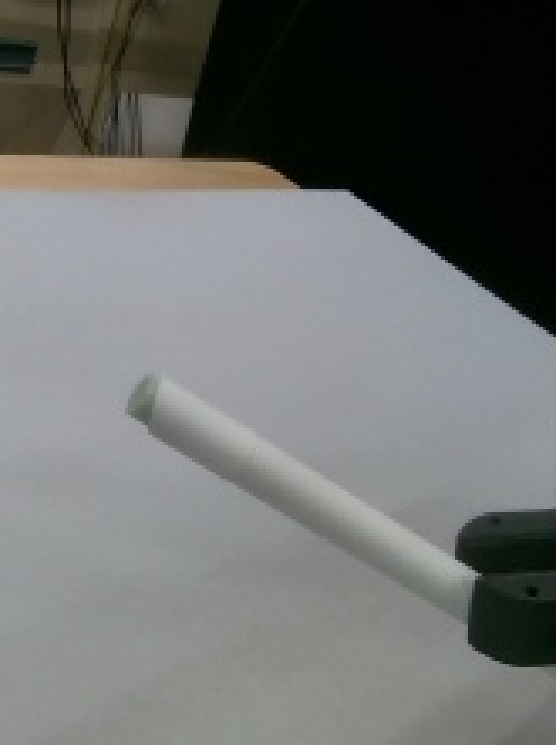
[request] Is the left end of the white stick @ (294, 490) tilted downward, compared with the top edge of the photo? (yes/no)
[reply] no
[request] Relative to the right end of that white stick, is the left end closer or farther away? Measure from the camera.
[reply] closer
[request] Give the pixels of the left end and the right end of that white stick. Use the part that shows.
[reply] (134, 390) and (477, 602)
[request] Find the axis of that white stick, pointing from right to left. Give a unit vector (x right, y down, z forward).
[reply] x=-0.77, y=-0.51, z=-0.37
